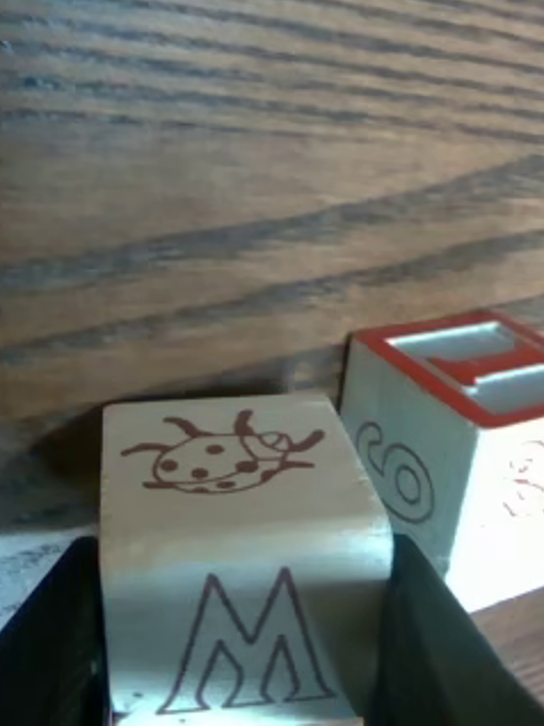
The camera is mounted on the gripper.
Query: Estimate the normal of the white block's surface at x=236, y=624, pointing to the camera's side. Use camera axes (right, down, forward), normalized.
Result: x=0.18, y=0.35, z=-0.92
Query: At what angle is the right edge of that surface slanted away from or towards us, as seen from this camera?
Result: 10° away
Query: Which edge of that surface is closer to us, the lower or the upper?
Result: upper
